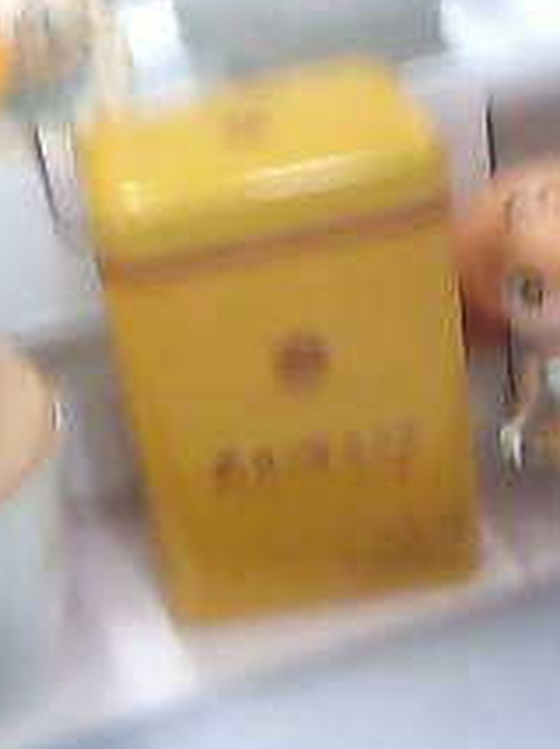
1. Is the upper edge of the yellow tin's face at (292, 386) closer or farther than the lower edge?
closer
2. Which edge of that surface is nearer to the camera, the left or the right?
left
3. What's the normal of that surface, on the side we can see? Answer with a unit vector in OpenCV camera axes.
(0.19, 0.50, -0.84)
